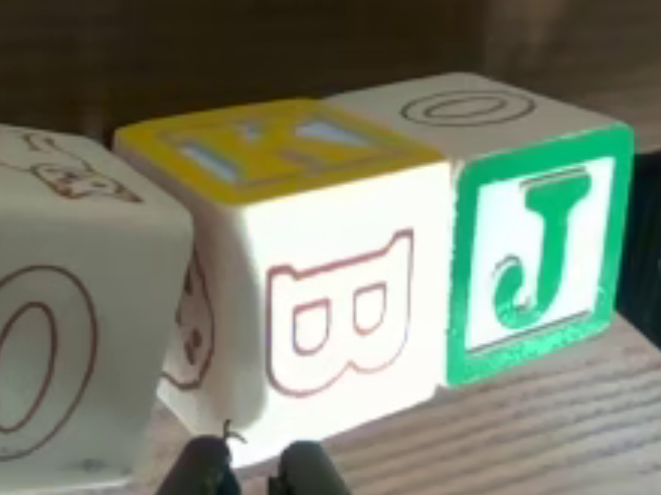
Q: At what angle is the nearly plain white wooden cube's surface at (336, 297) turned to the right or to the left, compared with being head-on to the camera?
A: 38 deg right
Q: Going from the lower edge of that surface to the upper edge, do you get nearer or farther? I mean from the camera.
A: Nearer
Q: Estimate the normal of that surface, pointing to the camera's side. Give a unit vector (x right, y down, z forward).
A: x=0.58, y=0.29, z=-0.76
